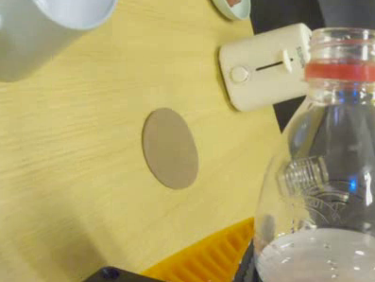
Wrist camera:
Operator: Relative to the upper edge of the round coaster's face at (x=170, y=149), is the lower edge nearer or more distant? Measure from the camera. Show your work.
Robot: Normal (right, down, forward): (0.80, -0.17, -0.57)
Result: nearer
